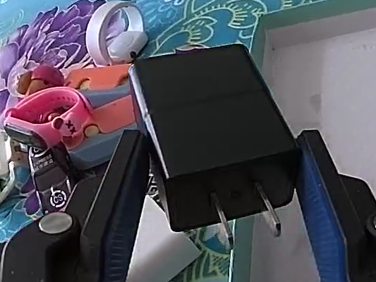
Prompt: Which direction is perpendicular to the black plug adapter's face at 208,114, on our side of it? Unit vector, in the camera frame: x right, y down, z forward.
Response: (-0.08, -0.63, -0.78)

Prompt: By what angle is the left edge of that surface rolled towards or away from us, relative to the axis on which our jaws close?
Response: 2 degrees away from us

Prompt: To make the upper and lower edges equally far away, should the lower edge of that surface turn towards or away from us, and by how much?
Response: turn it 42 degrees away from us

